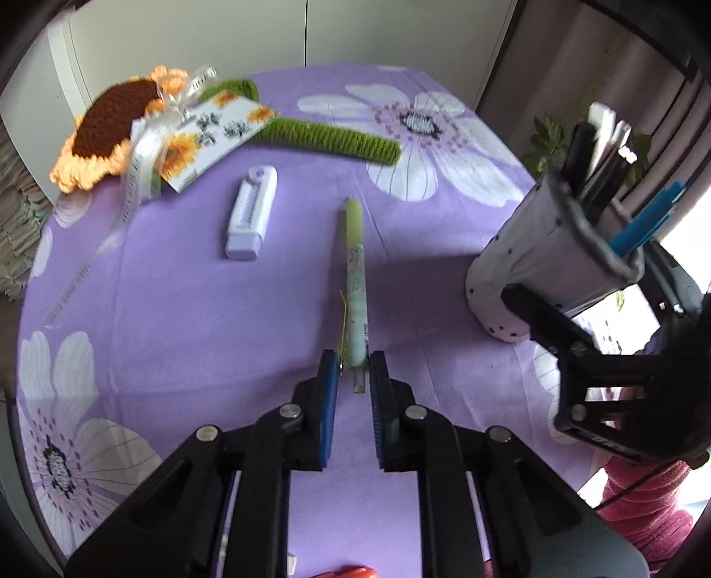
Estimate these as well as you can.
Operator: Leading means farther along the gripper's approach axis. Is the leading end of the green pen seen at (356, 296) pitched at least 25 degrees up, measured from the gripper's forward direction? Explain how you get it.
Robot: Ends: upper (353, 198); lower (360, 393)
Axis, lower to upper (right, down, forward): x=-0.03, y=-0.88, z=0.47
Fingers: x=-0.01, y=-0.26, z=0.97
Result: Yes
